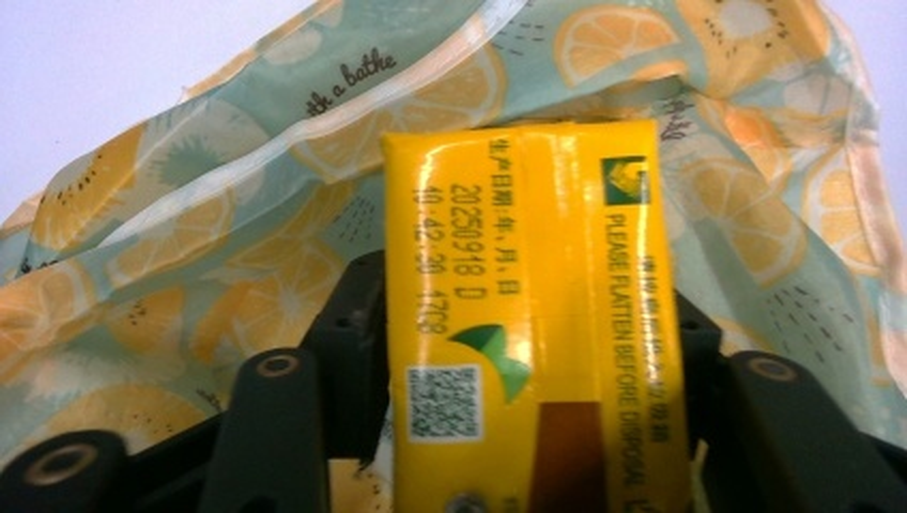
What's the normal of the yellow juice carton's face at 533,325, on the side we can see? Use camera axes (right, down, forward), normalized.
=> (0.00, -0.11, -0.99)
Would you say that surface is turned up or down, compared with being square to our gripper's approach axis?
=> Up.
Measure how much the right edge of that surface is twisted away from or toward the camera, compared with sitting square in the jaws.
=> 0 degrees.
